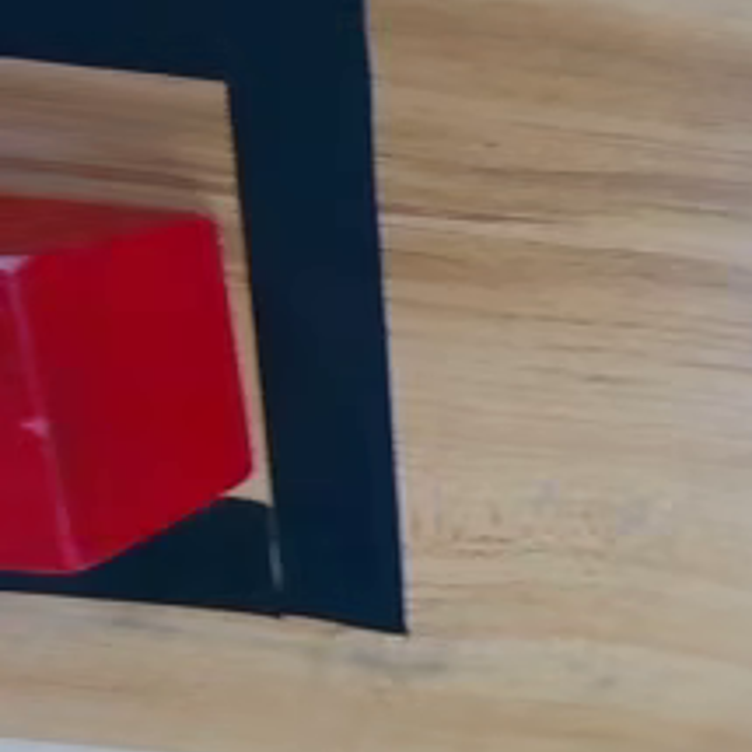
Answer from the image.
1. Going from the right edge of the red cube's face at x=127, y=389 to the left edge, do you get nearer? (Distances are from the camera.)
Yes
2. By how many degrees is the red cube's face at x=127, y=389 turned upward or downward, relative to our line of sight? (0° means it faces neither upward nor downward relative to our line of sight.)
6° down
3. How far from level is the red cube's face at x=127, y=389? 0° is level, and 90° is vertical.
86°
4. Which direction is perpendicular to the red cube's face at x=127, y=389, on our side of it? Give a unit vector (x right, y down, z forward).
x=0.86, y=0.07, z=-0.50
